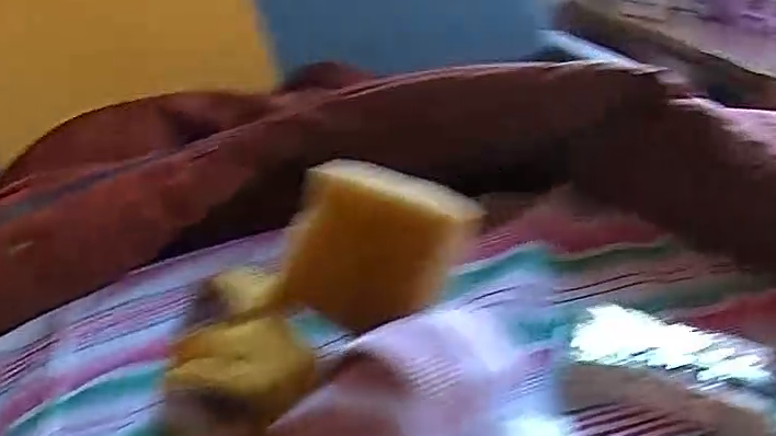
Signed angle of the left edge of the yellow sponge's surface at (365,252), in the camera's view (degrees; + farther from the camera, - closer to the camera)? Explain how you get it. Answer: Normal (right, down, forward): x=-0.36, y=0.01, z=-0.93
Result: 23
